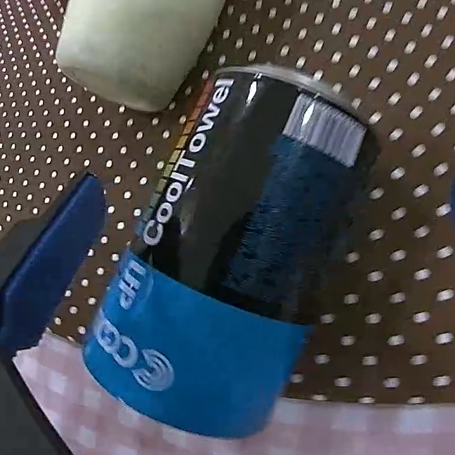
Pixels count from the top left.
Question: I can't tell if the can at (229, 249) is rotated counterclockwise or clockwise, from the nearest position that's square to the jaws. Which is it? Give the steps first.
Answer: Ends: upper (305, 75); lower (151, 417)
Axis, lower to upper (right, down, forward): (0.41, -0.91, 0.02)
Fingers: (0.10, -0.62, 0.78)
Result: Clockwise.

